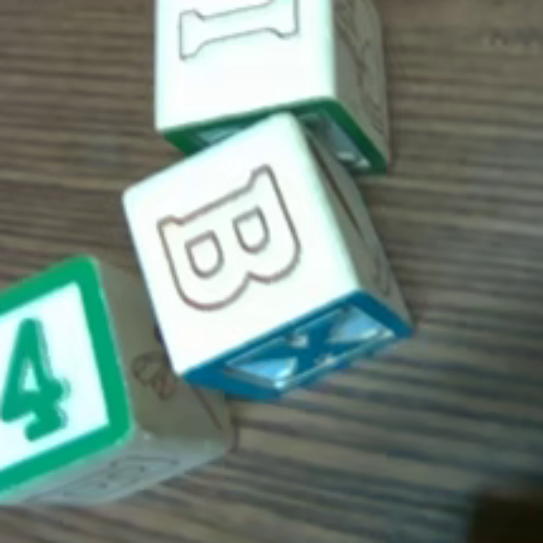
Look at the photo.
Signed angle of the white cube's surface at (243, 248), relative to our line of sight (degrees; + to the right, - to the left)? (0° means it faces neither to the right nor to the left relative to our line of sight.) -27
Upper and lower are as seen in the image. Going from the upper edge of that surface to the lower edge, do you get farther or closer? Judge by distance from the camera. closer
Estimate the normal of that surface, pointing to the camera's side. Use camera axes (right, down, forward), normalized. x=-0.41, y=-0.26, z=-0.87
